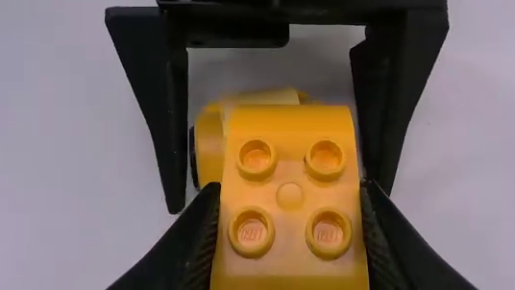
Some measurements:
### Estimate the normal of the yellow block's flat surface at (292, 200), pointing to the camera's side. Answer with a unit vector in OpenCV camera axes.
x=-0.04, y=-0.35, z=-0.93

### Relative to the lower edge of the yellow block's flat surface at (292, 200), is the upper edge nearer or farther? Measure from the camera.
farther

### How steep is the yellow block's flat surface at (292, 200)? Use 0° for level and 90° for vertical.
5 deg

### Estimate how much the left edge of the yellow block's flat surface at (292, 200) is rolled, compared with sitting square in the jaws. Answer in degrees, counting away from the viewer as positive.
-3

